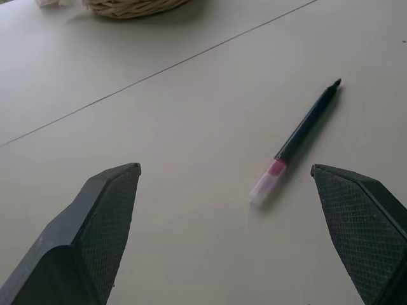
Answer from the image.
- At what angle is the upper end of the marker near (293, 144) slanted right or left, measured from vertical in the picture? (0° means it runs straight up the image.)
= 35 degrees right
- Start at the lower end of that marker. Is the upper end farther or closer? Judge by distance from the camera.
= farther
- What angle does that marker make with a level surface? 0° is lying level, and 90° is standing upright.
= 0 degrees
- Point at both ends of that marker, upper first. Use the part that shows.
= (339, 78) and (252, 203)
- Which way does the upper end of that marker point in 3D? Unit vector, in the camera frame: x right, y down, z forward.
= [0.61, -0.68, 0.40]
